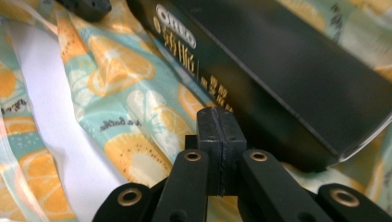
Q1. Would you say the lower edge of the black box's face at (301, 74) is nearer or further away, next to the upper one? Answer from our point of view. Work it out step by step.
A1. Normal (right, down, forward): [0.02, -0.42, -0.91]
Result: nearer

